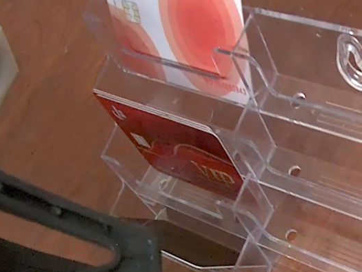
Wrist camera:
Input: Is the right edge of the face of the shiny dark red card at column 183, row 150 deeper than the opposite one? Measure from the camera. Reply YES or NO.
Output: NO
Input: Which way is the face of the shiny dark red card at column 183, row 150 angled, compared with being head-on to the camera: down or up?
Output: Down
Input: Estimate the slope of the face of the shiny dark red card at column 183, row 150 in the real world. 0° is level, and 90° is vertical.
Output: 79 deg
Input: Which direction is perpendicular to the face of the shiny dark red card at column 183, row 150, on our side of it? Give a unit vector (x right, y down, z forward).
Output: [-0.60, 0.70, -0.38]
